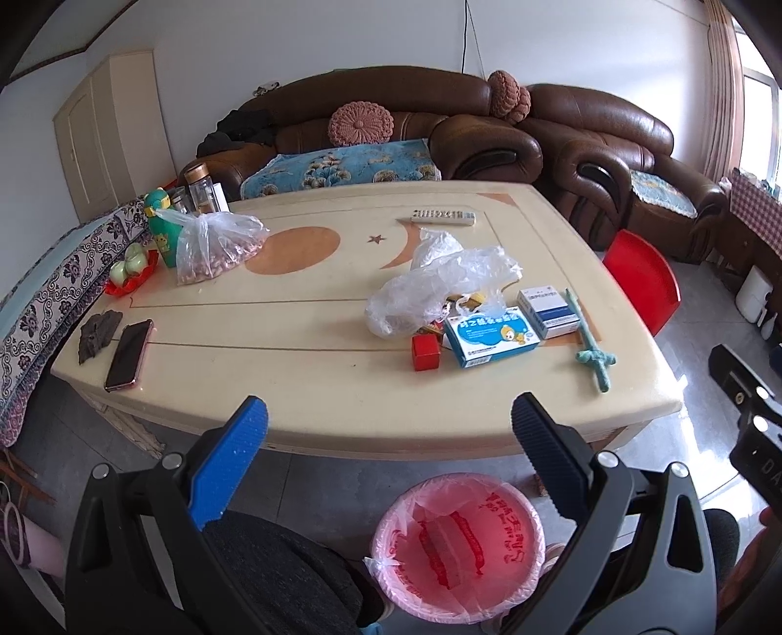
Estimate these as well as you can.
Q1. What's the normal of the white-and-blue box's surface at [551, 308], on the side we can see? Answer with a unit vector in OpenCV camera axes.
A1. x=-0.07, y=-0.73, z=-0.68

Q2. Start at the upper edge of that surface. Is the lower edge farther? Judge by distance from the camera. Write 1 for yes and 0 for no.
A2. 0

